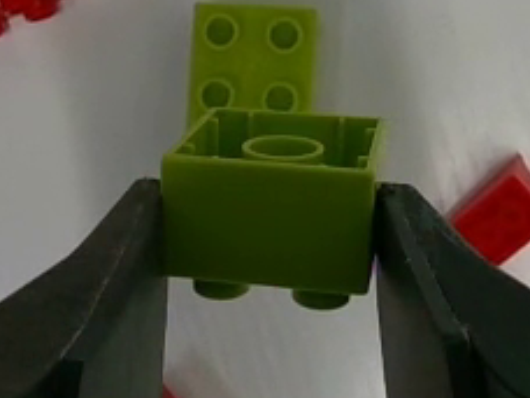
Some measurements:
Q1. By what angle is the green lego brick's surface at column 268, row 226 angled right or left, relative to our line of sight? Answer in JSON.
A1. {"direction": "left", "degrees": 9}

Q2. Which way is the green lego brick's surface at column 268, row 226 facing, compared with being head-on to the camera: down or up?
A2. down

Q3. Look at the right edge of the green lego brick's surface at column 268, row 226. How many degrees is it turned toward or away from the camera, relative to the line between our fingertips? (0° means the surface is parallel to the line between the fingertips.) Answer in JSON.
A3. {"direction": "toward", "degrees": 8}

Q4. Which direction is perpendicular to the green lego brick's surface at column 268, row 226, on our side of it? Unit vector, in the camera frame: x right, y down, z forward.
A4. x=-0.15, y=0.36, z=-0.92

